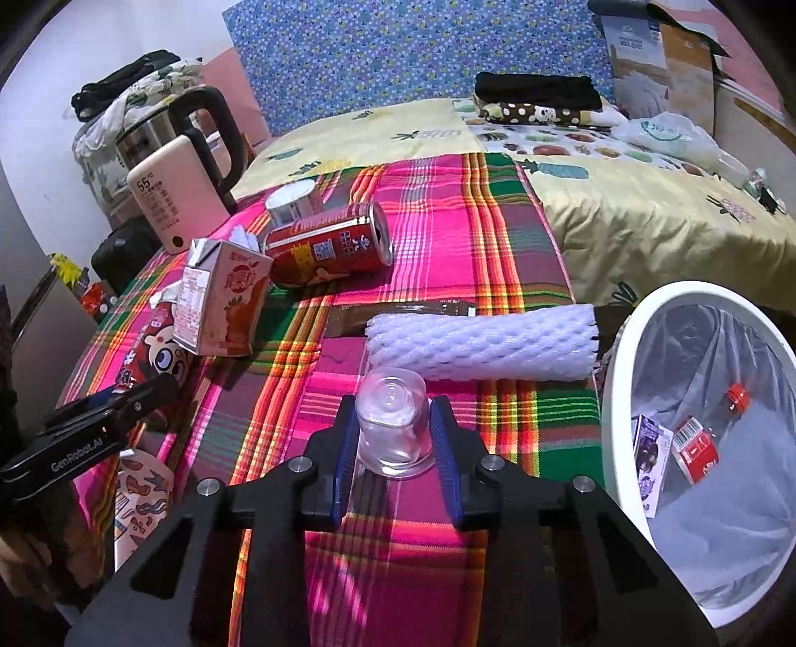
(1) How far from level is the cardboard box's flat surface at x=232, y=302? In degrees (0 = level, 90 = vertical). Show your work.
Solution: Normal (right, down, forward): [0.92, 0.25, -0.31]
Up: [-0.19, -0.65, -0.74]
Result: 84°
